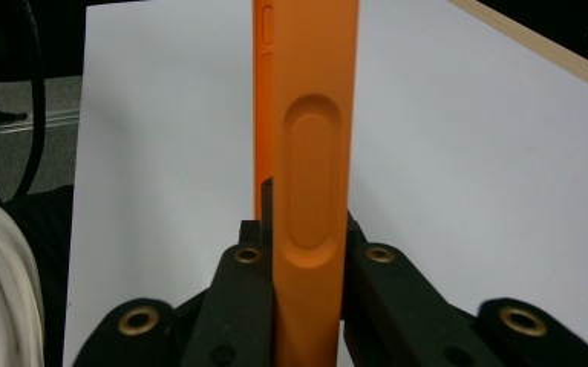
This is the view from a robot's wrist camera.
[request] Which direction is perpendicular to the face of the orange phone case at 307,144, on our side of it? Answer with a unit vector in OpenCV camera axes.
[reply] (0.08, 0.29, -0.95)
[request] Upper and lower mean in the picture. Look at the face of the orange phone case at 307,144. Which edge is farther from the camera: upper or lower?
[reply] lower
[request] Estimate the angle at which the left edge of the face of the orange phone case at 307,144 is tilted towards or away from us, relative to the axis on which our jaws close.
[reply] 0 degrees
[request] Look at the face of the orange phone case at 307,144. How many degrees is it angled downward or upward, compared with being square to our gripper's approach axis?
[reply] up by 1 degree
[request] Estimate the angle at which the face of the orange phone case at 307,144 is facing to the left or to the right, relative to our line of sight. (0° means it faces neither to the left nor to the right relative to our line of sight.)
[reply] right by 7 degrees
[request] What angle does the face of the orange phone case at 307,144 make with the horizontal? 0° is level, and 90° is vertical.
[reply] 58 degrees
